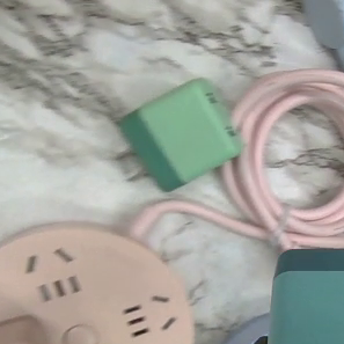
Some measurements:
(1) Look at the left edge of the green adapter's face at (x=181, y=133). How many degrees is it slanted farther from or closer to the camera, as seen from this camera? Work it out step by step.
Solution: Normal (right, down, forward): [-0.22, 0.18, -0.96]
Result: 12 degrees farther from the camera
